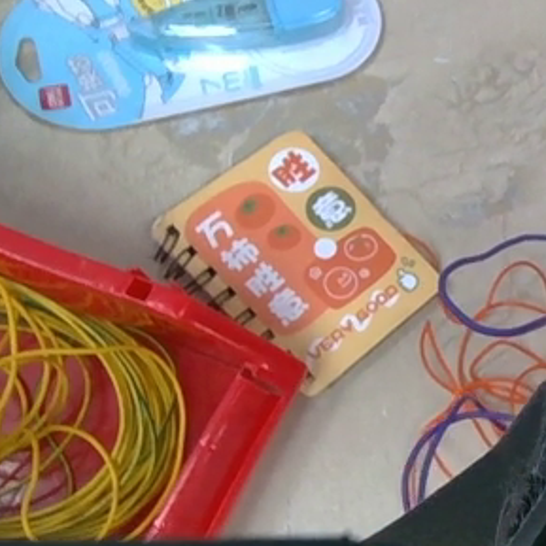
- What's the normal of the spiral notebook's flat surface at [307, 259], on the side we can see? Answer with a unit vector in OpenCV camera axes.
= [-0.11, -0.28, -0.95]
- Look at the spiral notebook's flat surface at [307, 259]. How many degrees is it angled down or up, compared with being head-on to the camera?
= Up by 17 degrees
